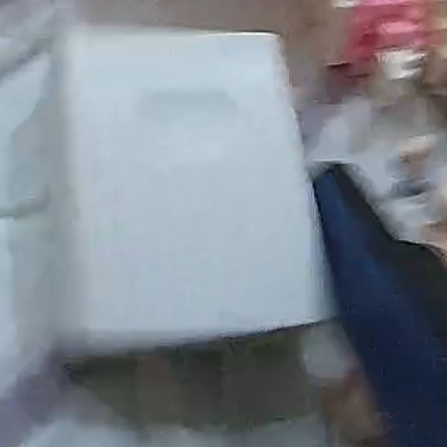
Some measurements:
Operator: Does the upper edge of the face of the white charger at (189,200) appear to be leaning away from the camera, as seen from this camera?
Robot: Yes.
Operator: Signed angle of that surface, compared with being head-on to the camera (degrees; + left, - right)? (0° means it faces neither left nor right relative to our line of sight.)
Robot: -16
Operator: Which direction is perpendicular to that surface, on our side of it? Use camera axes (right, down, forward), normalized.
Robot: x=0.29, y=-0.33, z=-0.90
